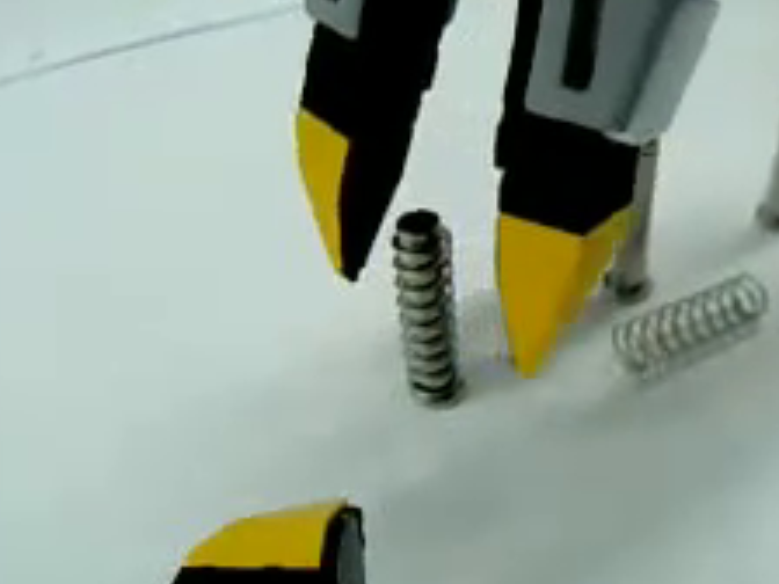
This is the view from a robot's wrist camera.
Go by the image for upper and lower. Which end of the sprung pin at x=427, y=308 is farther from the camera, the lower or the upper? Lower.
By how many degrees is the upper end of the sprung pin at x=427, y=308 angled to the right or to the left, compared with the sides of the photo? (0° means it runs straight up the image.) Left by 6°.
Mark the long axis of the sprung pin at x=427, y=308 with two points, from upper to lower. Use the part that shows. x=418, y=209 and x=439, y=405
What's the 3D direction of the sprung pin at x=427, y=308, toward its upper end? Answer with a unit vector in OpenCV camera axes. (-0.10, -0.78, -0.62)
